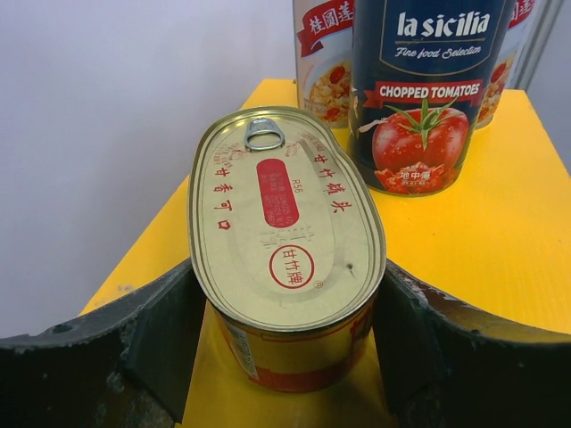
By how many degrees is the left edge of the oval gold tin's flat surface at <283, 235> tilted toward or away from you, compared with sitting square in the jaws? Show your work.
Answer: Normal (right, down, forward): x=-0.06, y=-0.72, z=-0.69
Line between the fingertips: x=1.00, y=-0.01, z=-0.01
Result: away from me by 2°
